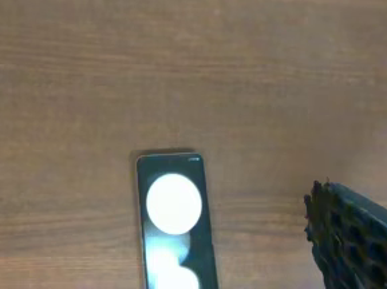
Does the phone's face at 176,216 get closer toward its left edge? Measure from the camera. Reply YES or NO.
YES
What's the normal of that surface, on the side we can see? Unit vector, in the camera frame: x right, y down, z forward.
(0.33, -0.12, -0.94)
